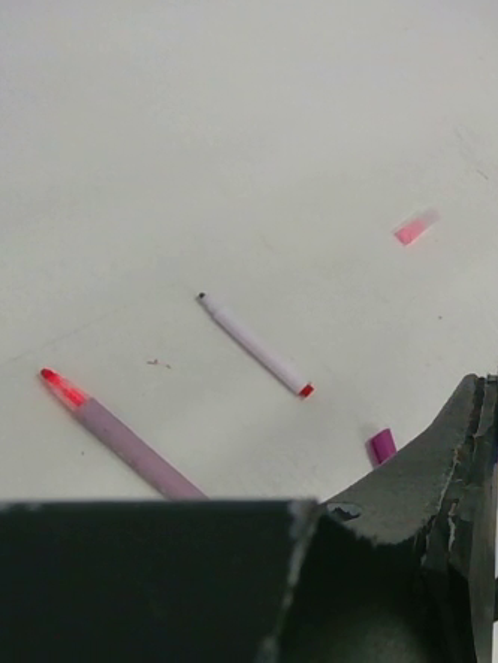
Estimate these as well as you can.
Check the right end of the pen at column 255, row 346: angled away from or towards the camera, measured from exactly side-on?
towards
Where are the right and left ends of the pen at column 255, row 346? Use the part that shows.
column 308, row 394 and column 198, row 295
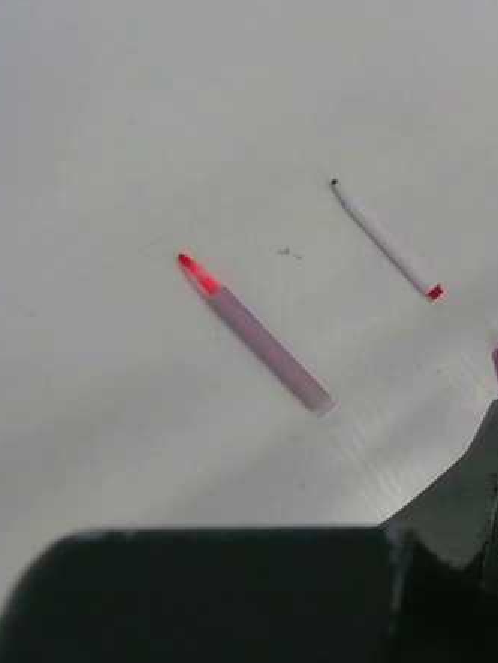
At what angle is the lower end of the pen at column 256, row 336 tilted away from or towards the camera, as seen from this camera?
8° towards
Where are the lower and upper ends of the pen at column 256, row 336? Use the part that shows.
column 327, row 411 and column 179, row 254
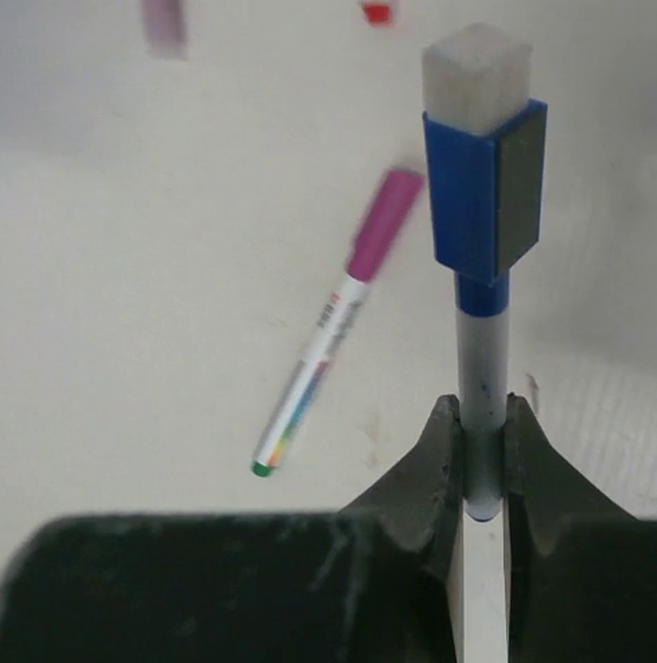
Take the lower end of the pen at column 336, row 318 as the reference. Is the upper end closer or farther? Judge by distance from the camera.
closer
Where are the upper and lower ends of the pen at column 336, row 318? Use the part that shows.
column 409, row 168 and column 259, row 476
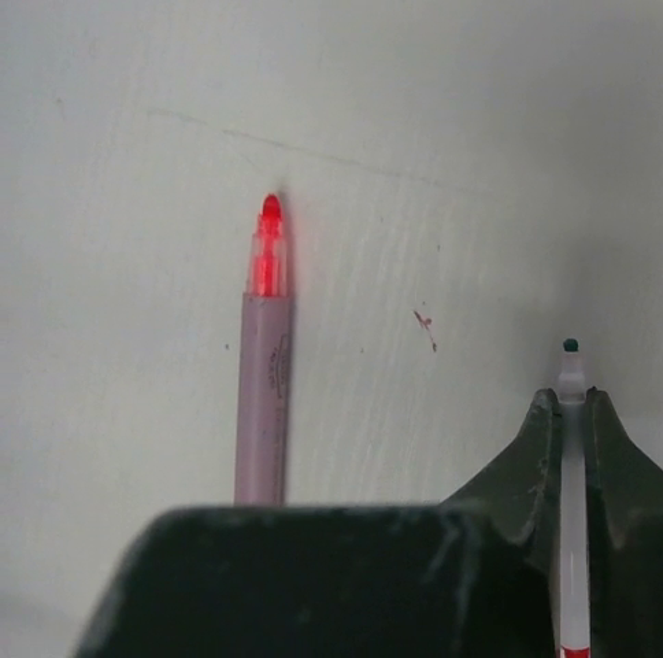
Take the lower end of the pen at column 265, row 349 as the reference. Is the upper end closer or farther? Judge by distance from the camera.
closer
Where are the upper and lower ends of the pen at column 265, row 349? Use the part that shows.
column 271, row 194 and column 260, row 506
